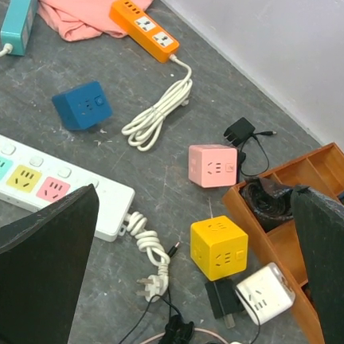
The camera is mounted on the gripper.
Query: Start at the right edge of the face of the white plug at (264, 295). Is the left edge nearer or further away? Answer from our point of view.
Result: further away
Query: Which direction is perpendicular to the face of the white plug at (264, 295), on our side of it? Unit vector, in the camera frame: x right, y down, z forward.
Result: [-0.39, -0.18, -0.90]
